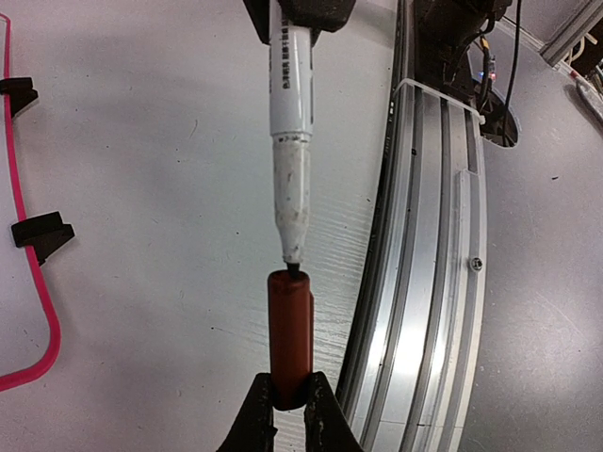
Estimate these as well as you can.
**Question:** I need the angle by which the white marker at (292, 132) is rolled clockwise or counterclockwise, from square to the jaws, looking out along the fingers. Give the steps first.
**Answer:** Ends: upper (291, 0); lower (292, 264)
Axis, lower to upper (right, down, forward): [0.00, -0.99, -0.15]
Fingers: [-0.02, -0.45, 0.90]
Result: 0°.

